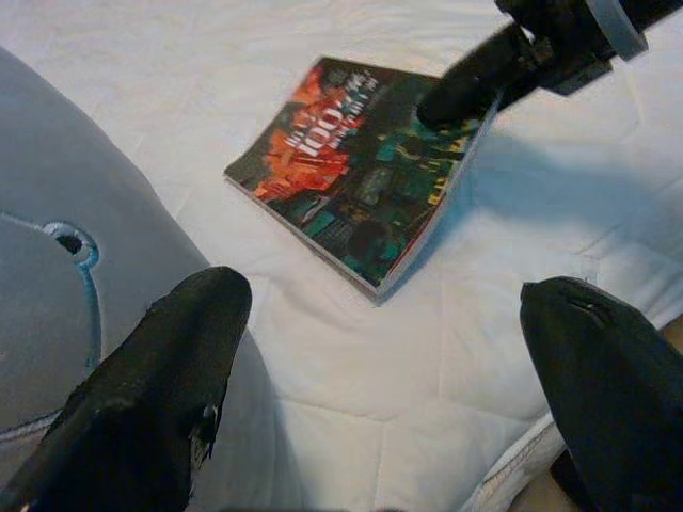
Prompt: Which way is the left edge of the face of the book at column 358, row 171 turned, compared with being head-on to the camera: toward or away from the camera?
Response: away from the camera

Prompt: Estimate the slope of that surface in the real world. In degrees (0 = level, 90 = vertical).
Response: 28°

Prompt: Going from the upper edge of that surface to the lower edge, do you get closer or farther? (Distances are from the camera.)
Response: closer

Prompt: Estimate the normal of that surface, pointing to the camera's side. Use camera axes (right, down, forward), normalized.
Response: [-0.58, -0.31, -0.76]

